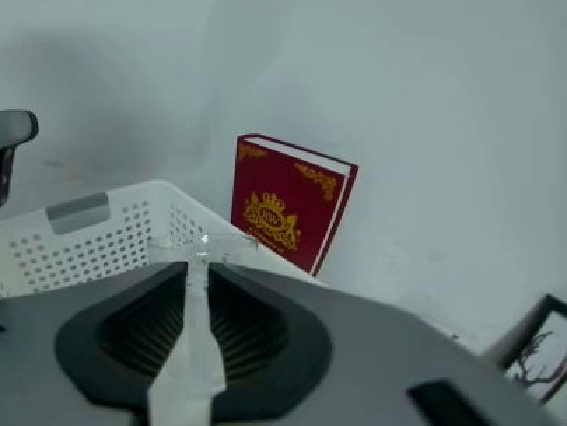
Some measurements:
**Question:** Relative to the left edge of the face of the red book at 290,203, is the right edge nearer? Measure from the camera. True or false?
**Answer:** True.

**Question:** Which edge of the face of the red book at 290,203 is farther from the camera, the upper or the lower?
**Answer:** Lower.

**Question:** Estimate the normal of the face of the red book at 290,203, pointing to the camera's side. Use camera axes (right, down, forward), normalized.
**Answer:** [-0.56, 0.36, -0.74]

